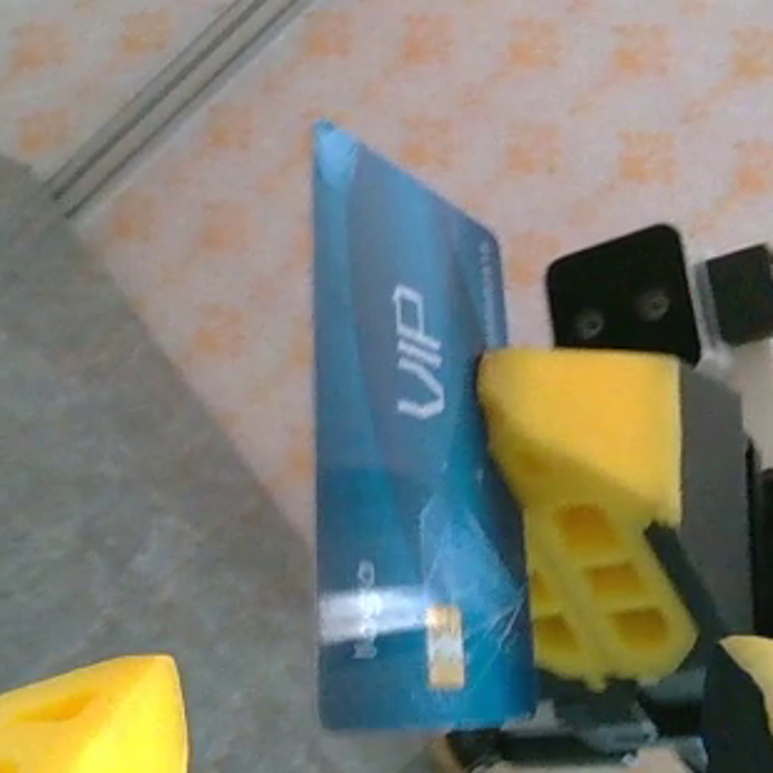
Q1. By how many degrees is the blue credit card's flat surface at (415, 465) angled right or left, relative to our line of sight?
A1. 53° right.

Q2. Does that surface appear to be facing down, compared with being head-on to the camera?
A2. No.

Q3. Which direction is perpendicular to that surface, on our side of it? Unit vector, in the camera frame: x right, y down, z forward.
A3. x=0.77, y=-0.21, z=-0.60

